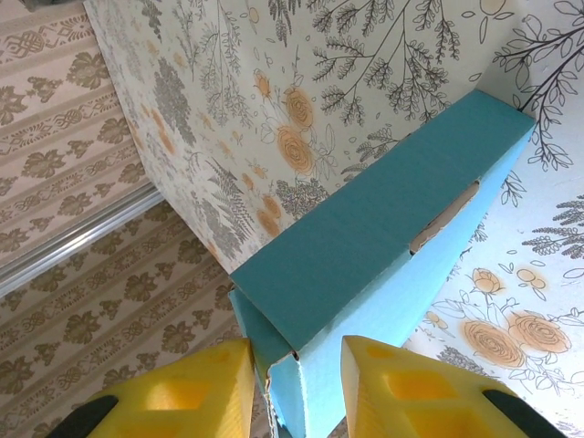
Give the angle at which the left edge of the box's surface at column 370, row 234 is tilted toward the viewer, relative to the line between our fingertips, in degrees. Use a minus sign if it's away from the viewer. 1
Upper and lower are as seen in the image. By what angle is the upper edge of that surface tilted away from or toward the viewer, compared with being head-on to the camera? 34 deg away.
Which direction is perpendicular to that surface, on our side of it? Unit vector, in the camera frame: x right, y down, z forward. x=-0.01, y=-0.59, z=-0.81
